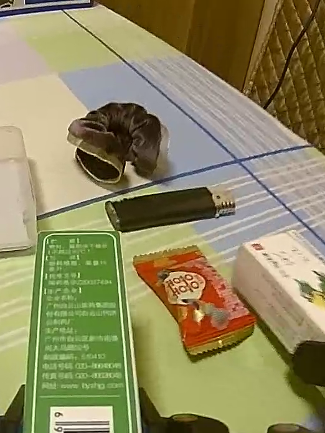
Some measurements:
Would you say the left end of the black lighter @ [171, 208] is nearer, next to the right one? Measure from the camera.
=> yes
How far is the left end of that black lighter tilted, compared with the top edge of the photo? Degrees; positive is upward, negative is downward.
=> -9
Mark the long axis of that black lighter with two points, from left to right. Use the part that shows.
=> [106, 220] and [235, 198]
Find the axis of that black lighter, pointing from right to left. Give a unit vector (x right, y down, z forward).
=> x=-0.91, y=0.16, z=-0.39
